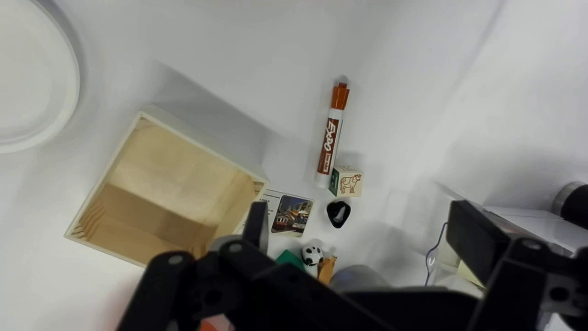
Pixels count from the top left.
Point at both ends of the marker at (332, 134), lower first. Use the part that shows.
(321, 187) and (343, 77)
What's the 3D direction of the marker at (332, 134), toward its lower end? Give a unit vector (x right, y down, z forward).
x=-0.18, y=0.96, z=0.22
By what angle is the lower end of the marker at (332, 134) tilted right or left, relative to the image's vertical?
12° left
